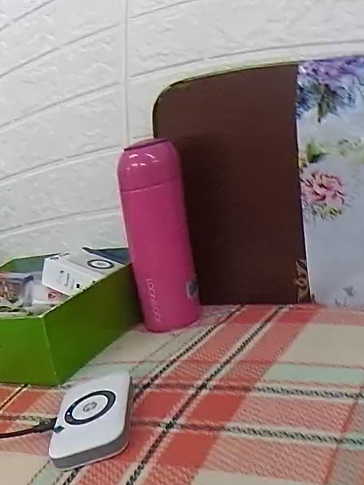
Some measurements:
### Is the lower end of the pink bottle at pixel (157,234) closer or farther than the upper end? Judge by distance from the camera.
Farther

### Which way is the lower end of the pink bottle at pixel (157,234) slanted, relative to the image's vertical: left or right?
Right

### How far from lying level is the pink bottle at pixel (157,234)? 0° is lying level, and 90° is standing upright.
89 degrees

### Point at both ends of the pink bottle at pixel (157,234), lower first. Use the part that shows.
(175,329) and (145,140)

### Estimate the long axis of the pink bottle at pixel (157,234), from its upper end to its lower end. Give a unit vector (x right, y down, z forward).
[0.18, 0.96, 0.22]

